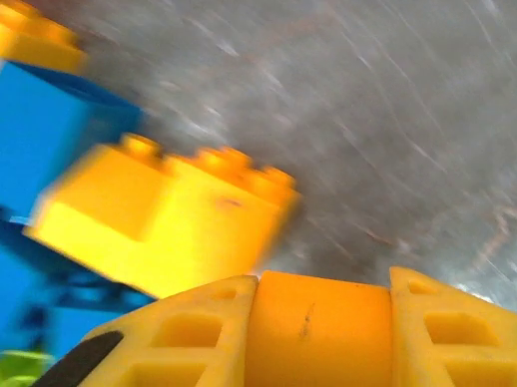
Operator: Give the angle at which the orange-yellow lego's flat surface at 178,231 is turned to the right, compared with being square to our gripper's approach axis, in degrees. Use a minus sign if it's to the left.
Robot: -6
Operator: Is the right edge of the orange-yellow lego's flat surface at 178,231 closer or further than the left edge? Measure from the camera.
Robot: Closer
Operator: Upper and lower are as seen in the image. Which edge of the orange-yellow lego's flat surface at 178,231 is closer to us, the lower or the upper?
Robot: Upper
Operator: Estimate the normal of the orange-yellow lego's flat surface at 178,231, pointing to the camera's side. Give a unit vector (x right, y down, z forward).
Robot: x=-0.26, y=0.12, z=-0.96
